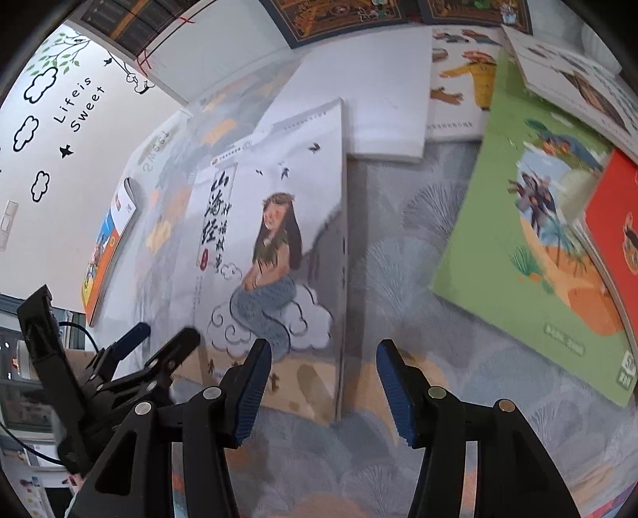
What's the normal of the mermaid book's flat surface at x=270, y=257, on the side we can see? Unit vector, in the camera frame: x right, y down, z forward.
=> [-0.46, -0.27, -0.85]
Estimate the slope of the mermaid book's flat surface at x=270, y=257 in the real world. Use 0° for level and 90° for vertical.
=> 4°
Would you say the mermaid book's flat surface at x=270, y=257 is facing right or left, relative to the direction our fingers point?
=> left
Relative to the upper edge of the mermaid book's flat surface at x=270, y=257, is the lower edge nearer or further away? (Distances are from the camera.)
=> nearer
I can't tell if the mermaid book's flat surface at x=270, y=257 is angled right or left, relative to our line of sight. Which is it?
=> left
